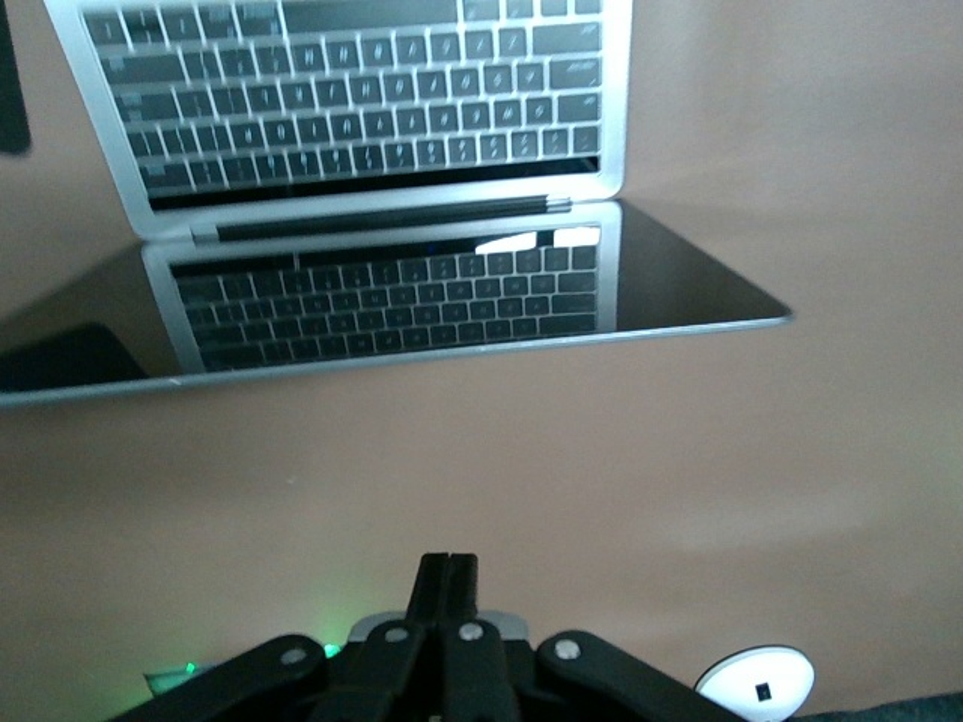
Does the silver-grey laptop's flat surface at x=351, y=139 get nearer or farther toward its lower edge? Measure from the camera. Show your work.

Normal (right, down, forward): x=0.11, y=0.48, z=-0.87
Result: Farther

